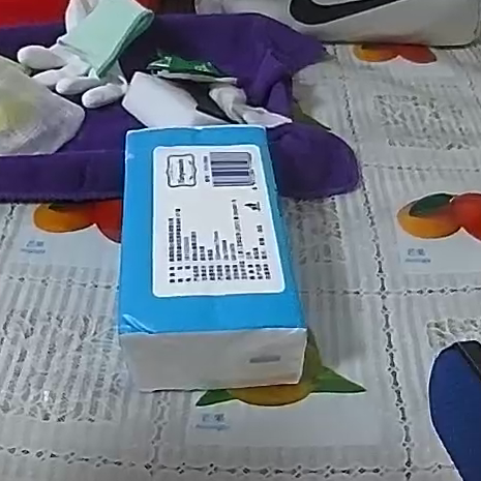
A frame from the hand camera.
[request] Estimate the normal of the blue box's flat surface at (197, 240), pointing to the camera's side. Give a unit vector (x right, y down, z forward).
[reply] (0.03, -0.68, -0.73)
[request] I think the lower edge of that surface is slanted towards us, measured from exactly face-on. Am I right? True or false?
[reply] True.
